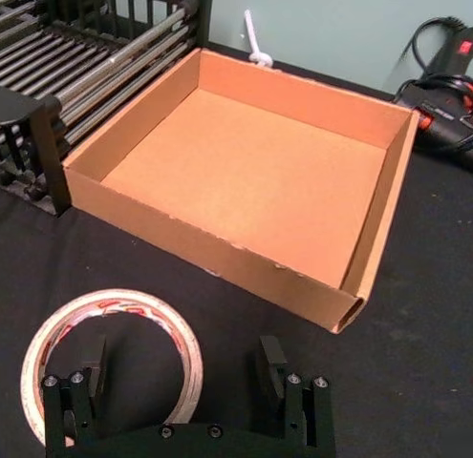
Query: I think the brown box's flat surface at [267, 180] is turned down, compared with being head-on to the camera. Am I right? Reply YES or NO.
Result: NO
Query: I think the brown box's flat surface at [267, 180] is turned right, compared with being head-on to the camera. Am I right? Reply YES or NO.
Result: YES
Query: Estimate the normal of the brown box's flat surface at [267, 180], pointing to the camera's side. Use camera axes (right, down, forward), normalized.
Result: x=0.15, y=-0.64, z=-0.76
